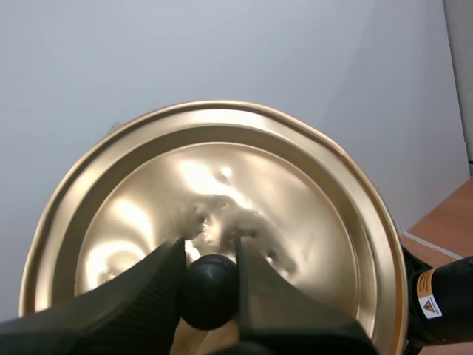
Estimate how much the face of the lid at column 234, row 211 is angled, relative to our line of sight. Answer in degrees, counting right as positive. 1
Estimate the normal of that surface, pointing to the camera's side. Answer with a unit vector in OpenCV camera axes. x=0.03, y=-0.17, z=-0.98
